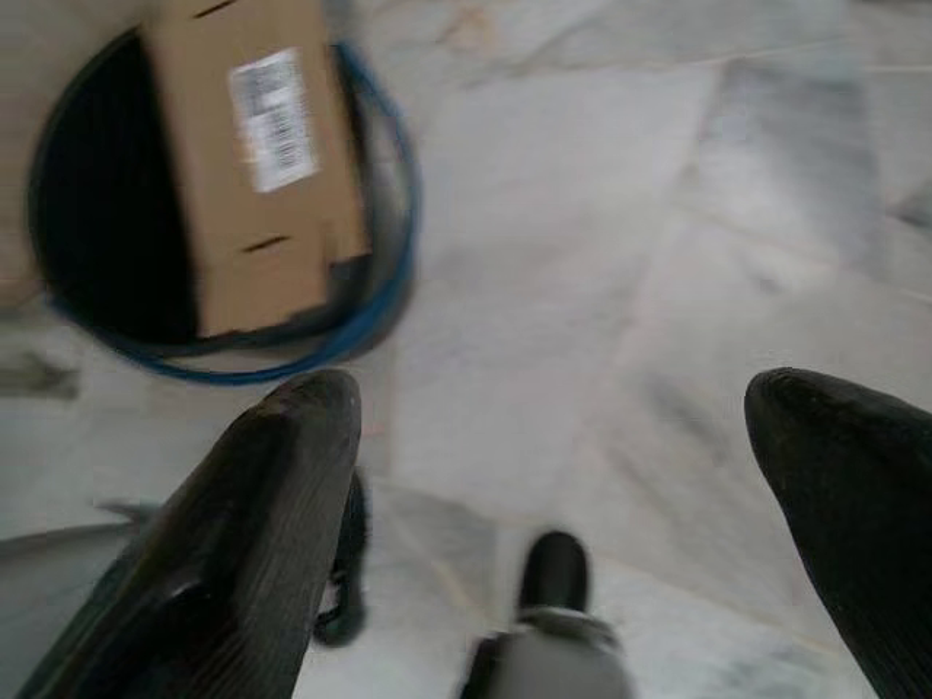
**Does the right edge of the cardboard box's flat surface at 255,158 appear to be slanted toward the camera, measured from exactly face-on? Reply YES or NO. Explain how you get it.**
Normal (right, down, forward): x=-0.18, y=-0.03, z=-0.98
Result: YES

